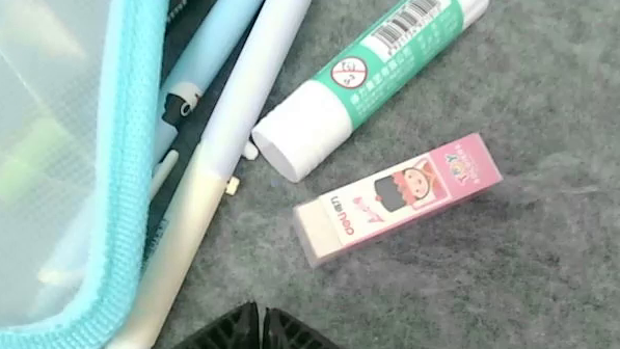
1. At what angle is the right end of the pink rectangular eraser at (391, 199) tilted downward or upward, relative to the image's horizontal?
Up by 22°
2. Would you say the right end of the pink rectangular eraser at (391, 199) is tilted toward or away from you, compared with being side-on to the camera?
Away
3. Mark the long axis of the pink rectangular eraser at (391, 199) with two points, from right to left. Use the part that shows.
(494, 158) and (298, 236)
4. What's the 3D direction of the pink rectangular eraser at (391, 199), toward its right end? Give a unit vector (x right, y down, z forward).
(0.91, -0.34, 0.25)
